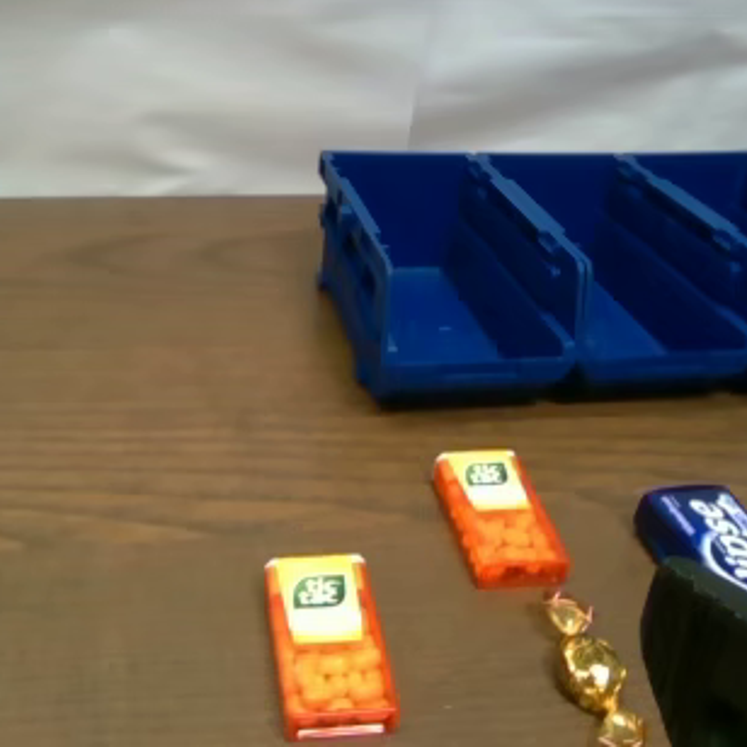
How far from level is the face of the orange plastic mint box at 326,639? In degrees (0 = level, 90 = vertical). 2°
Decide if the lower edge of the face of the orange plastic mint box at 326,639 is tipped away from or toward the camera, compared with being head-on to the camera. toward
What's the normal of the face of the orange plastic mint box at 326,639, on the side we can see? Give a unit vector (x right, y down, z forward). (0.11, -0.80, -0.60)
